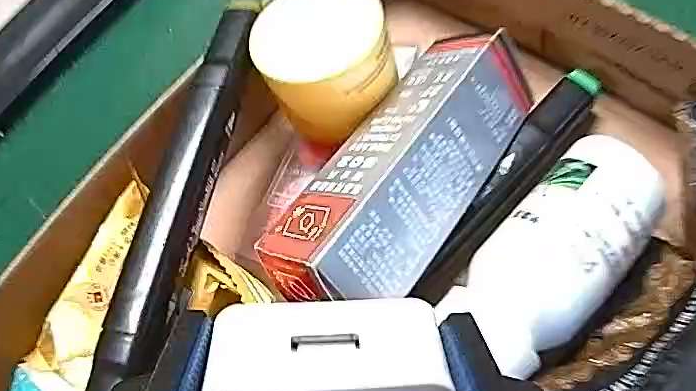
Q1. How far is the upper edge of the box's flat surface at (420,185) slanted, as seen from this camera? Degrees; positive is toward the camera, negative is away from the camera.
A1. 0

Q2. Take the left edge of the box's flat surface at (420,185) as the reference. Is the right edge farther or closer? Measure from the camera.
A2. farther

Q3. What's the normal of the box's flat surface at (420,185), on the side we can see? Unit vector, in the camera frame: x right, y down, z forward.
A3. x=0.58, y=0.02, z=-0.81

